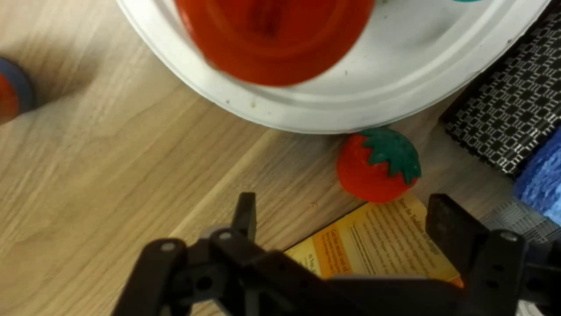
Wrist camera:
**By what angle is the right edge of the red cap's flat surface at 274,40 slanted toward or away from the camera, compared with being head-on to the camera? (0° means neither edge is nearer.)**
away from the camera by 2°

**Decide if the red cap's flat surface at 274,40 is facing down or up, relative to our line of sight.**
down

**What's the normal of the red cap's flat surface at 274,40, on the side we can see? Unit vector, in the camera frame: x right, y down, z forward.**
(0.05, 0.51, -0.86)

